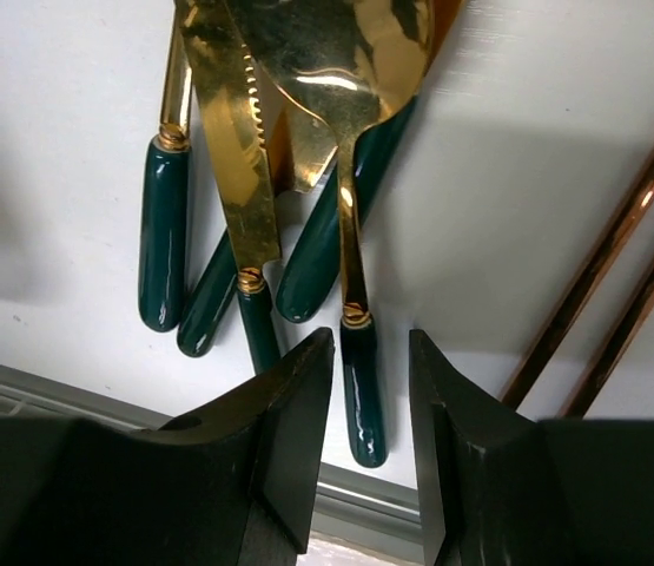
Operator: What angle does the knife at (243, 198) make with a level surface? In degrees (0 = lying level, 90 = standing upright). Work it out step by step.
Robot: Ends: upper (217, 0); lower (266, 370)
Axis, lower to upper (right, down, forward): x=0.00, y=-0.76, z=-0.66
Up: x=-0.38, y=0.59, z=-0.72
Result: 2°
